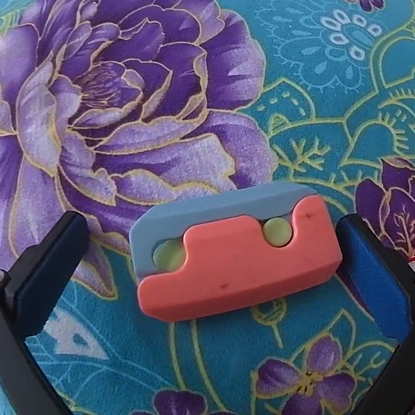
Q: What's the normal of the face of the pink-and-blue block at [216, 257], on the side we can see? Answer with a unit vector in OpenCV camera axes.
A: (-0.04, -0.37, -0.93)
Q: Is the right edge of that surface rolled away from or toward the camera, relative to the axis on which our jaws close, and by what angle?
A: 3° toward the camera
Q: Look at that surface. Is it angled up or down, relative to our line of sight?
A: up
